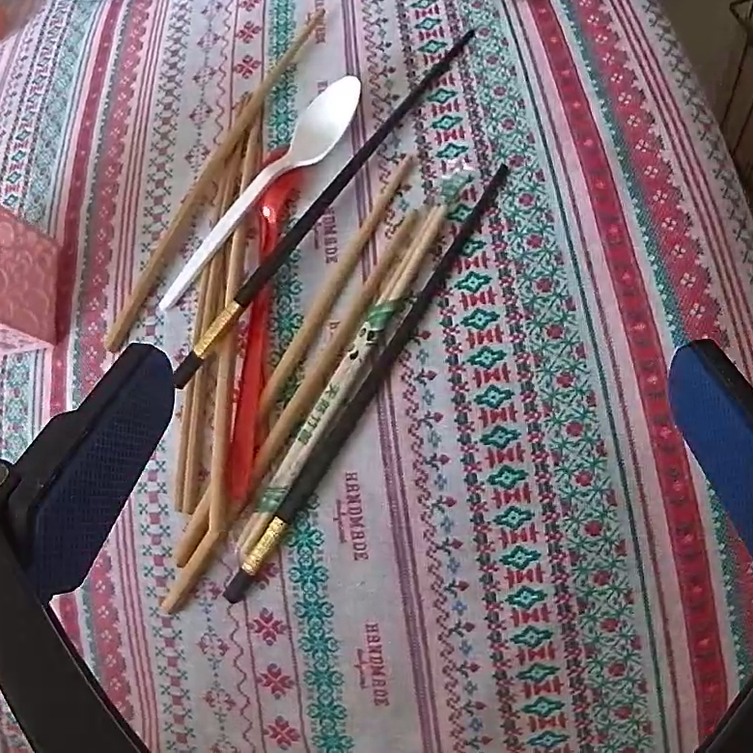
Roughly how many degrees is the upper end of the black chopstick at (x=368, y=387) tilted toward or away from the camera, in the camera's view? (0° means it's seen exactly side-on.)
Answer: 0 degrees
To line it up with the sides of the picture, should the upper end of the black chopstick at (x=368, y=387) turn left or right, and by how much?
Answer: Turn it 33 degrees left
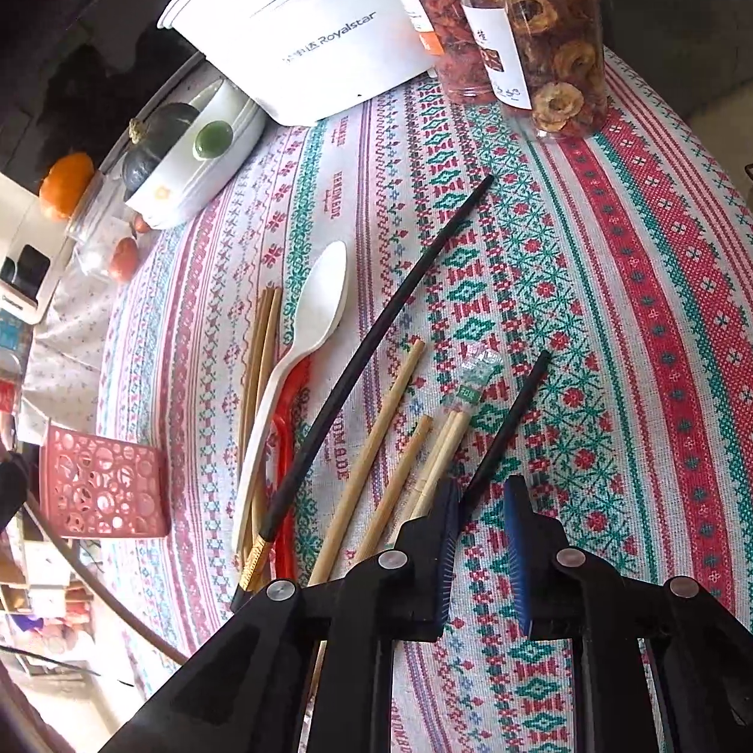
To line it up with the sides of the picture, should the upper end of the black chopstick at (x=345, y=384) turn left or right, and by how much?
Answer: Turn it 31 degrees left
